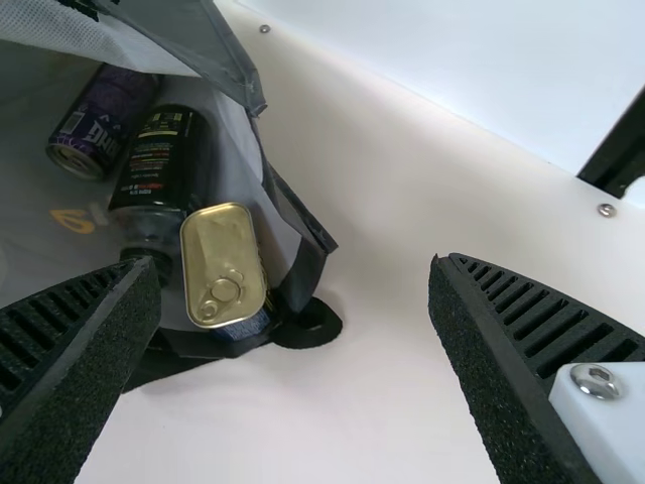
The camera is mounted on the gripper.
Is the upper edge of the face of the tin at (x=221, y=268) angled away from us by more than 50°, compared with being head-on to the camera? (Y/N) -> N
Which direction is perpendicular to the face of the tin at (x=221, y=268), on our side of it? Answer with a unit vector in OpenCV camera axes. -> x=-0.05, y=-0.49, z=-0.87
